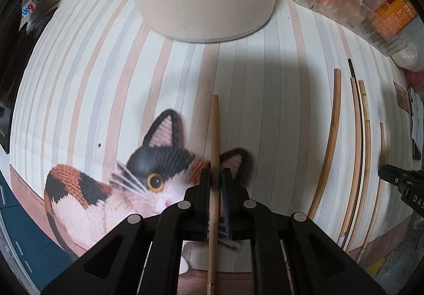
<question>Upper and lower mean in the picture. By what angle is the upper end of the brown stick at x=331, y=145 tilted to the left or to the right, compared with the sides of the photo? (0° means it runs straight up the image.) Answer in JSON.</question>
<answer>{"direction": "right", "degrees": 11}</answer>
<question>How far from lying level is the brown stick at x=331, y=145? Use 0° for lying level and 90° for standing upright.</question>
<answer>0°</answer>
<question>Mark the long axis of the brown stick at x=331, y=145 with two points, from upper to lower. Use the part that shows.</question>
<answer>x=337, y=68 and x=309, y=218</answer>
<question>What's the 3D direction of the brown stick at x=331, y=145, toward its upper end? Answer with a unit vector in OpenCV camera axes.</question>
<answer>(0.31, -0.95, 0.00)</answer>
